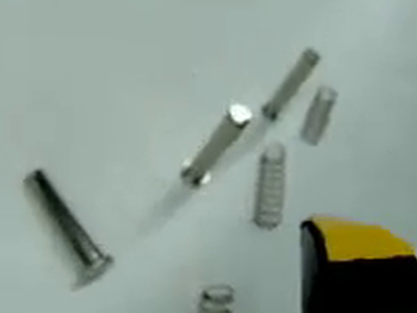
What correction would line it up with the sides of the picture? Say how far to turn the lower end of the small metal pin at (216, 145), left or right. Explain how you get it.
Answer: Ends: lower (187, 183); upper (245, 106)
Result: turn it right by 37 degrees
